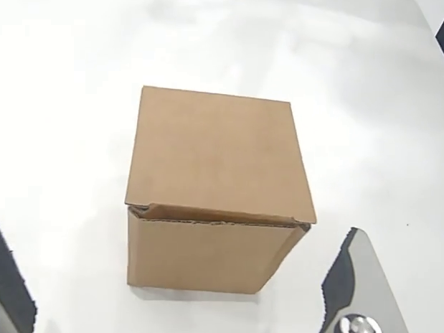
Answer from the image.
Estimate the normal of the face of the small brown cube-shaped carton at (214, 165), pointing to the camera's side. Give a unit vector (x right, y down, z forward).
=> [0.20, -0.64, -0.74]
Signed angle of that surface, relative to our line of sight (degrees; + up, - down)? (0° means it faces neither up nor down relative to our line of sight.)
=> 41
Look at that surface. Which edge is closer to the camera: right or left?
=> The left edge.
